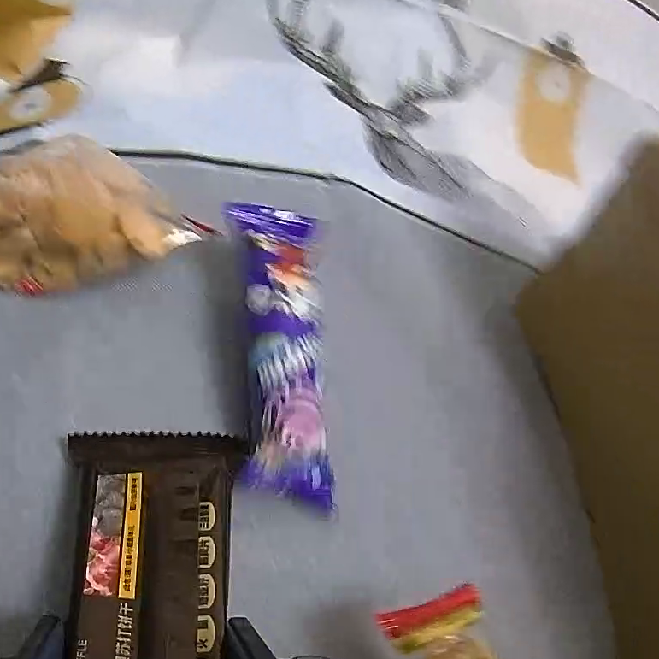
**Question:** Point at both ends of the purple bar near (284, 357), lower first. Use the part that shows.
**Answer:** (288, 514) and (274, 201)

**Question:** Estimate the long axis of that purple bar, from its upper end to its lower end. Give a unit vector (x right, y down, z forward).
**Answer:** [0.07, 0.80, -0.59]

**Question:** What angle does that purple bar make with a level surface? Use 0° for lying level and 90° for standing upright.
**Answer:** 5°

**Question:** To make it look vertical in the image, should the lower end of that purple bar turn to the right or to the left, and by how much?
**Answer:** Turn it 3° left

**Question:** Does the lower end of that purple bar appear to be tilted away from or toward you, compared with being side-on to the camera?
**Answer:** Toward

